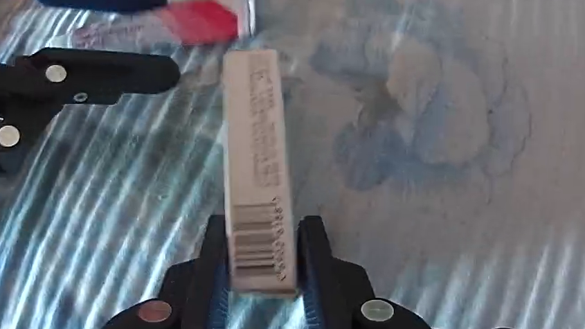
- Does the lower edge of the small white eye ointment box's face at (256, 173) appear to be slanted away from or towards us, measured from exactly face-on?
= Towards us.
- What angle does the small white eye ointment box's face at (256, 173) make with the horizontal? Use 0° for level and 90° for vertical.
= 8°.
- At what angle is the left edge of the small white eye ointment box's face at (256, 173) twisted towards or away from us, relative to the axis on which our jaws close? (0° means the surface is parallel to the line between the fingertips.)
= Away from us by 6°.
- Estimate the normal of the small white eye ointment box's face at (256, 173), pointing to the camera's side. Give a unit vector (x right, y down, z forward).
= (-0.05, -0.39, -0.92)
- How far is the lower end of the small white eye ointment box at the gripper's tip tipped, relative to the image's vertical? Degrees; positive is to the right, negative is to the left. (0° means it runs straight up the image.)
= 4
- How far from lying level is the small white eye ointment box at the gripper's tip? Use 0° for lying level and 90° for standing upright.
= 3°.
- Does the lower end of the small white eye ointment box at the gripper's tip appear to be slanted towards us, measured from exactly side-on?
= Yes.
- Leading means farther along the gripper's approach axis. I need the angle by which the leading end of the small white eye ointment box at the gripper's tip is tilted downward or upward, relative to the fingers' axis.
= Upward by 45°.
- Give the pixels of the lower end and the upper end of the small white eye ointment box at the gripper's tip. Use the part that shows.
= (266, 299) and (250, 48)
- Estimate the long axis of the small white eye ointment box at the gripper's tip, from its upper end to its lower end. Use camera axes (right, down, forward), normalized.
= (0.09, 0.92, -0.39)
